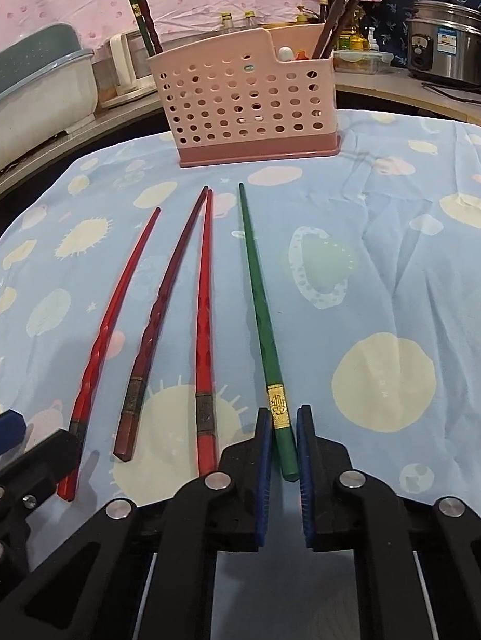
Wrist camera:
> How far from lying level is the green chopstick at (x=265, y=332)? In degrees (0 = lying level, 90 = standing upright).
2°
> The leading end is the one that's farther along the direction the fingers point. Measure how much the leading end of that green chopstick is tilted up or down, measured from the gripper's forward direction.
Up by 36°
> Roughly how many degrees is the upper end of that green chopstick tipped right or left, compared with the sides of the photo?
Left by 10°
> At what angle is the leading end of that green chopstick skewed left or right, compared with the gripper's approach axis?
Left by 12°
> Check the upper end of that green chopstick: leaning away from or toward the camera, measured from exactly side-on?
Away
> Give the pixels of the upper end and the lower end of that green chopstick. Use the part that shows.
(x=241, y=182) and (x=292, y=481)
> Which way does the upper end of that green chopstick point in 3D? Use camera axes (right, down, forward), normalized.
x=-0.08, y=-0.73, z=0.68
